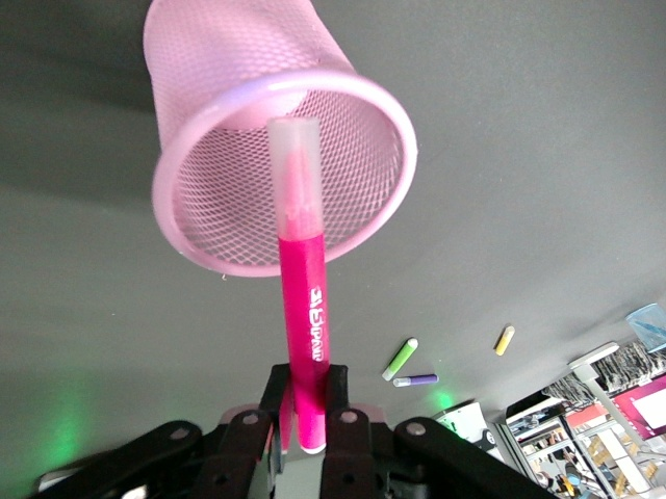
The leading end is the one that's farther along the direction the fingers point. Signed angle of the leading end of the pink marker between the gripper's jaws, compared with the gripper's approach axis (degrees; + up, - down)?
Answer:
-73
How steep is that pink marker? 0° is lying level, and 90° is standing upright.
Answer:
32°.
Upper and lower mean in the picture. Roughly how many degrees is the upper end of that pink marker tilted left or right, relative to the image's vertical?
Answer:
3° left.
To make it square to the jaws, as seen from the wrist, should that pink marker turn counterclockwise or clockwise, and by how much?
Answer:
0°.
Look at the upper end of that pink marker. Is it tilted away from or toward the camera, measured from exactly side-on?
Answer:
Toward.
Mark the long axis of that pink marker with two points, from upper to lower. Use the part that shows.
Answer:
[294, 118] and [314, 452]
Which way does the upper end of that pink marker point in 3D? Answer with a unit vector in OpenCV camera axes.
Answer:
x=-0.03, y=-0.93, z=-0.36
